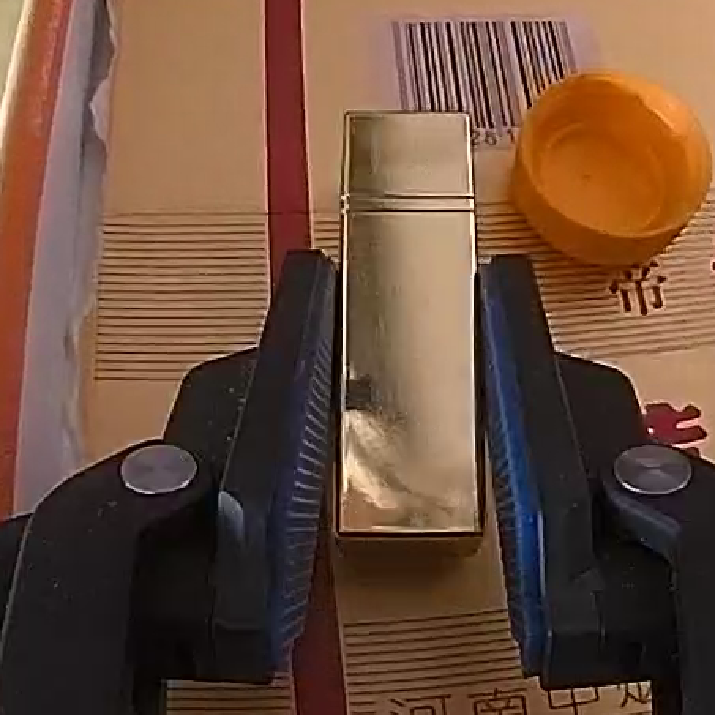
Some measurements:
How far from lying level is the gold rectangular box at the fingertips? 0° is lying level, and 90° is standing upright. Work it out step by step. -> Ends: upper (407, 112); lower (412, 547)
Axis, lower to upper (right, down, forward): [0.01, -0.97, 0.22]
Up: [0.04, -0.42, -0.91]
Result: 12°
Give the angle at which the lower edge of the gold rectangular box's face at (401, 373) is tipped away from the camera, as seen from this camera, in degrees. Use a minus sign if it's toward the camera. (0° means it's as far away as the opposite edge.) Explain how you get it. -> Normal (right, down, forward): [-0.07, -0.22, -0.97]
Result: -12
